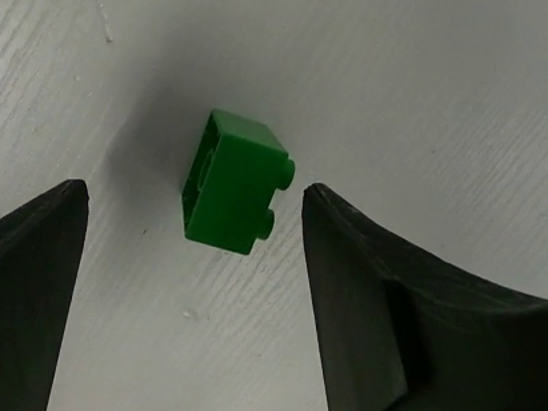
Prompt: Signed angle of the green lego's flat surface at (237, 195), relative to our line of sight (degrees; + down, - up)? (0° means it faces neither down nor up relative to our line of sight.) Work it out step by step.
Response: Normal (right, down, forward): [0.16, 0.39, -0.90]
Result: 22

